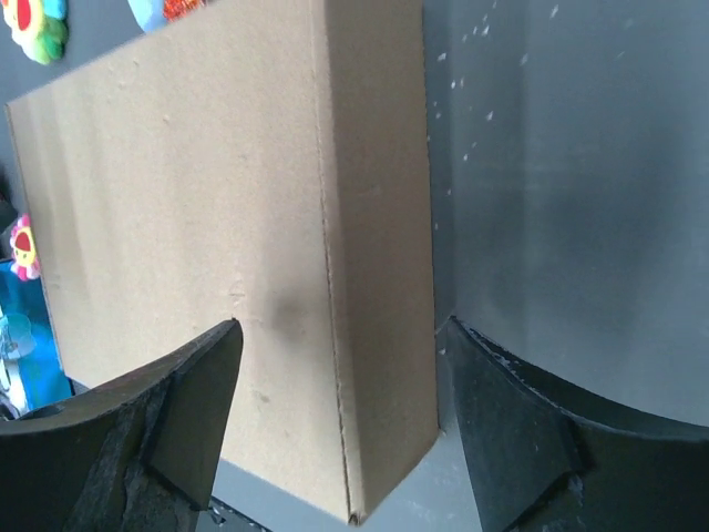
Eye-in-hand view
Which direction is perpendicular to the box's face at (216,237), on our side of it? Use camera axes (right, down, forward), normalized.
(-0.59, 0.18, -0.78)
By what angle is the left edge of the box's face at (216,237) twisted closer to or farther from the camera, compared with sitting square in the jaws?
37° farther
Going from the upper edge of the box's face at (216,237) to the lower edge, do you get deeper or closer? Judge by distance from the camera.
deeper
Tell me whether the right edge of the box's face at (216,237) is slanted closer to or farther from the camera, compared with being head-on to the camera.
closer
